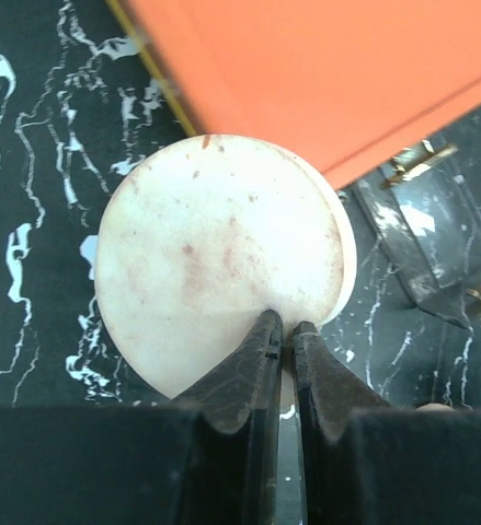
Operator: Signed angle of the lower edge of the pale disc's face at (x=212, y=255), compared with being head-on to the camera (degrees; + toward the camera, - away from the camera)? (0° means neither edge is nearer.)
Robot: -4
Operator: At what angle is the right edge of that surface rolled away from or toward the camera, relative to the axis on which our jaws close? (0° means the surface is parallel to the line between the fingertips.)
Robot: 9 deg toward.
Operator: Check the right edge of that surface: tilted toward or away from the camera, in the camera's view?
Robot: Toward.
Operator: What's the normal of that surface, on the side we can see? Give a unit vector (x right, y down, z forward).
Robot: (-0.26, 0.08, -0.96)
